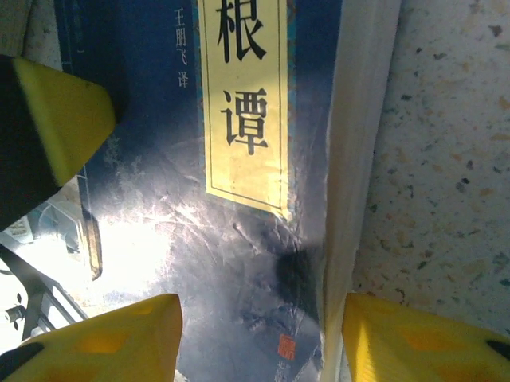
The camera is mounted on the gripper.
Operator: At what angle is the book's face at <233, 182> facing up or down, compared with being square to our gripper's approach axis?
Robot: 7° up
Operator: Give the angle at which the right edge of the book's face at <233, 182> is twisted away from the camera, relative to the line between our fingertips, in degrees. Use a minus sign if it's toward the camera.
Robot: -33
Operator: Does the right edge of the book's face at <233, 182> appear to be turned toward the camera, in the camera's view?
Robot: yes
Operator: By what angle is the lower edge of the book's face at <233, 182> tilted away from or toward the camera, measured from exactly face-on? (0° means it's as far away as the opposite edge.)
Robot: 19° away from the camera
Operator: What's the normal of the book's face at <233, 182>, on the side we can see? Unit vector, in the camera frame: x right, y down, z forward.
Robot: x=-0.55, y=0.28, z=-0.79
